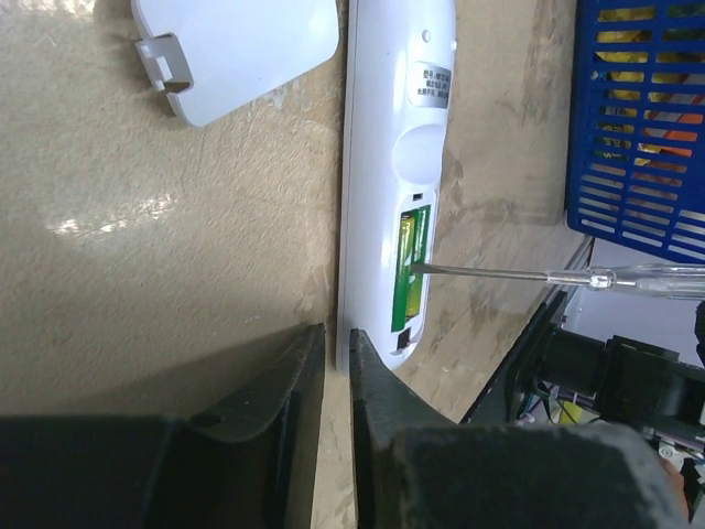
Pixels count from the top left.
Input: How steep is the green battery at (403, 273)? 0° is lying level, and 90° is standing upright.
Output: 0 degrees
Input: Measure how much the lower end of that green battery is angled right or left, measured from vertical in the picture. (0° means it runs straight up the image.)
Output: left by 5 degrees
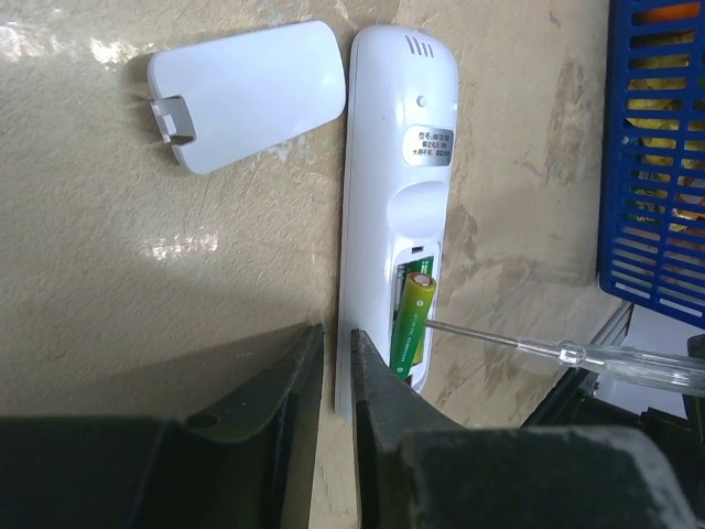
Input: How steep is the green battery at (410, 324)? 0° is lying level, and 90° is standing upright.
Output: 11 degrees
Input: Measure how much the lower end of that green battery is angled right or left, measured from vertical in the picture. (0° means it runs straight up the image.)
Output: left by 14 degrees
